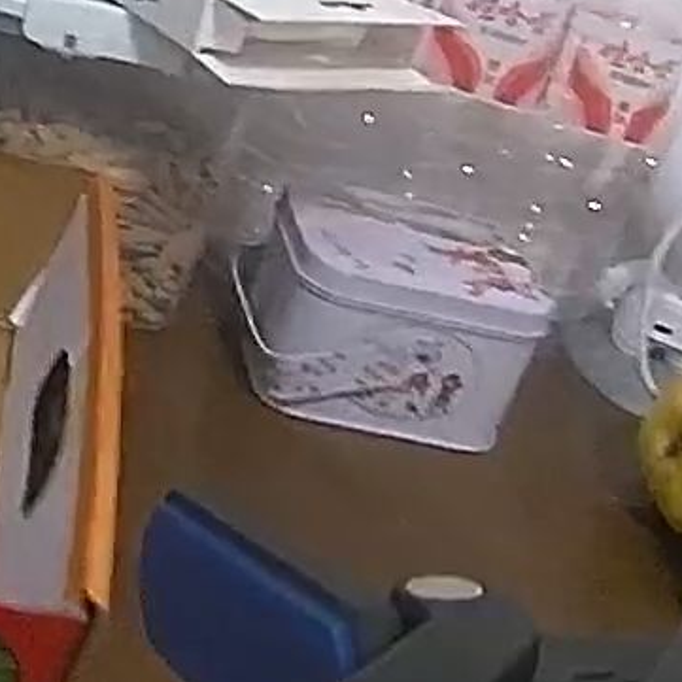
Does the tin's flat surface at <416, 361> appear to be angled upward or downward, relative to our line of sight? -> down
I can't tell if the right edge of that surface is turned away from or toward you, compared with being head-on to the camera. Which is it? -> away
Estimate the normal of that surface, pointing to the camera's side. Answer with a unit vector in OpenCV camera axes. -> (0.24, 0.47, -0.85)
